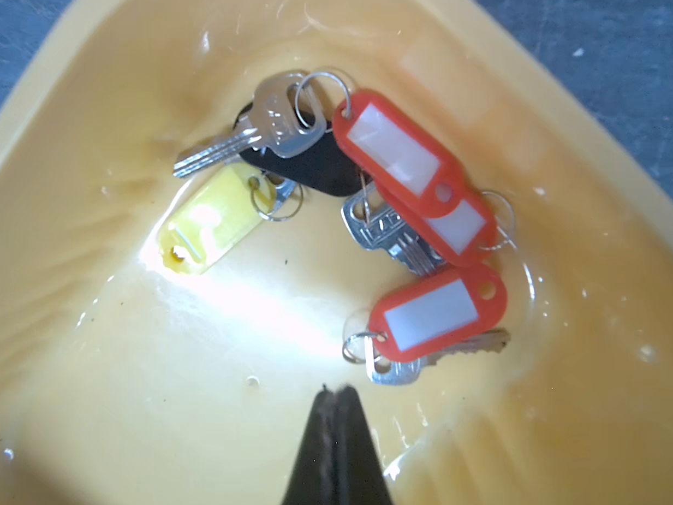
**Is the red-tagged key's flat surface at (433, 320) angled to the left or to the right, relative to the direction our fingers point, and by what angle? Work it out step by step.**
Normal (right, down, forward): (-0.08, 0.35, -0.94)
Fingers: (0.00, -0.58, 0.81)
Result: To the left by 4 deg.

